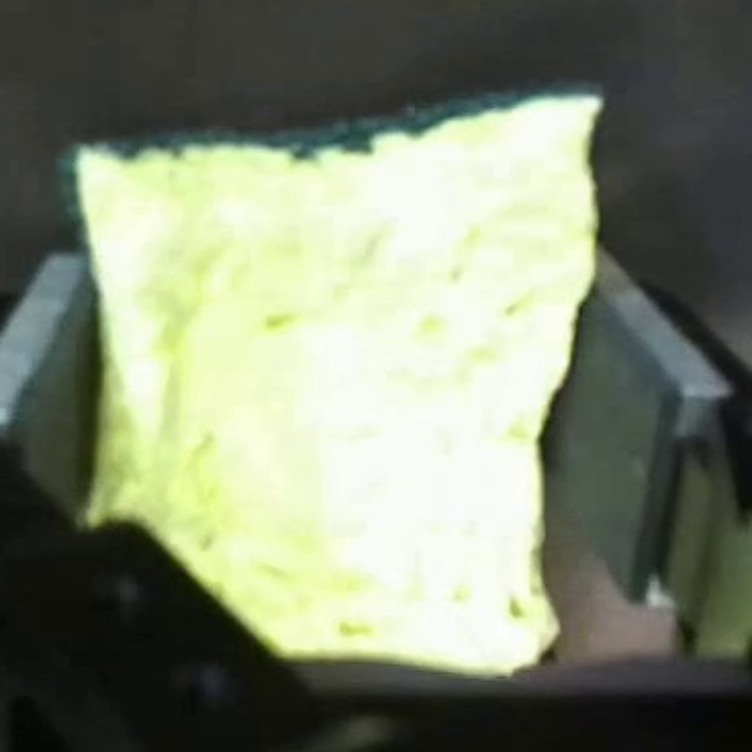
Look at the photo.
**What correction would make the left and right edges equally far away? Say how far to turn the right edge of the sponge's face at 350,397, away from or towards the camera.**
Turn it towards the camera by 13 degrees

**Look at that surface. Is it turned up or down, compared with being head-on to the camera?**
Down

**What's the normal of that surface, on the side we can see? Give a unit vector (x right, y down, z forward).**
(0.23, 0.26, -0.94)

